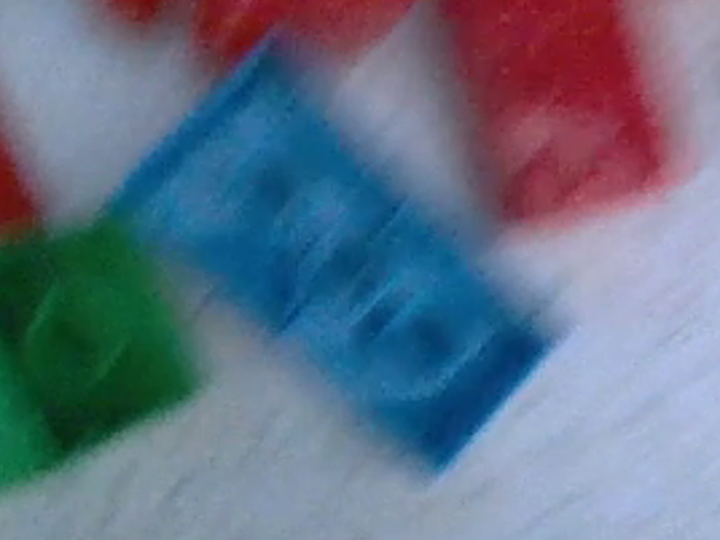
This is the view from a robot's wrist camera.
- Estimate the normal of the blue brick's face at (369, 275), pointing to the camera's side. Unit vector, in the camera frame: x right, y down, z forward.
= x=0.14, y=-0.03, z=-0.99
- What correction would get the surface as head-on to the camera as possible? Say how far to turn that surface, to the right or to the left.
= turn it to the left by 9°
